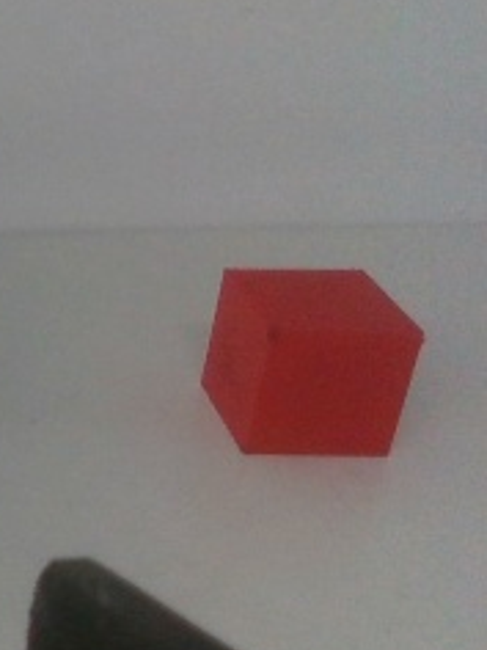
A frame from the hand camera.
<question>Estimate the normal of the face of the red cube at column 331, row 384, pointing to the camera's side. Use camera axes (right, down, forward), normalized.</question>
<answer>x=0.31, y=0.47, z=-0.82</answer>
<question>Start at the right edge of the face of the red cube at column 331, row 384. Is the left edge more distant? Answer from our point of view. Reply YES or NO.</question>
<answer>NO</answer>
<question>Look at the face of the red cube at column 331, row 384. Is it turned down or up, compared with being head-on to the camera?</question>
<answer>Down</answer>
